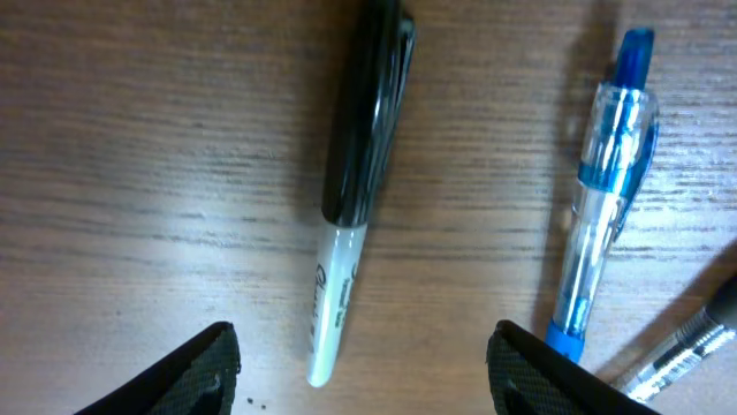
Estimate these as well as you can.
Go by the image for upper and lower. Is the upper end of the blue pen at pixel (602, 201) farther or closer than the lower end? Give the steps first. Ends: upper (649, 29); lower (559, 355)
Axis, lower to upper (right, down, forward): x=-0.14, y=-0.81, z=-0.57
Result: Closer.
